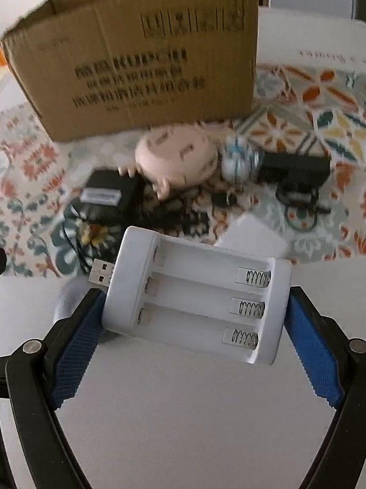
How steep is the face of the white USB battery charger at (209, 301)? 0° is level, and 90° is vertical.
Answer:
10°
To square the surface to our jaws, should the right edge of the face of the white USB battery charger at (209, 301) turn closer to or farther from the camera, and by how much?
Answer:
0°
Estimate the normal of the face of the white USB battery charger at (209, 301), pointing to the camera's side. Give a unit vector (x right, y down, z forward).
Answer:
x=-0.05, y=-0.23, z=-0.97
